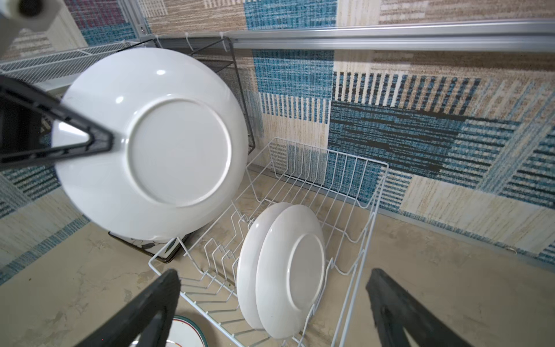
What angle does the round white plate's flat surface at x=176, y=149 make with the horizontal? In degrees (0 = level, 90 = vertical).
72 deg
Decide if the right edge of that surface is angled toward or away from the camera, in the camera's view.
Away from the camera
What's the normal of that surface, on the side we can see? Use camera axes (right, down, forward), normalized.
x=0.64, y=0.15, z=-0.75
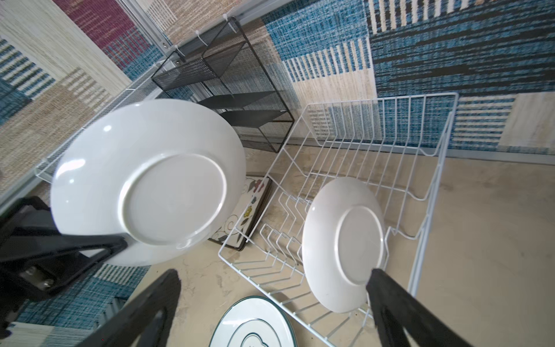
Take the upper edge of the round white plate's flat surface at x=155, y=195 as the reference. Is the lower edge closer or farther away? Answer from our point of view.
Farther away
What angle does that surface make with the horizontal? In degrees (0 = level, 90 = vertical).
86 deg
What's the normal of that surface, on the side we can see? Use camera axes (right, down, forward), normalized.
x=0.51, y=0.38, z=-0.78
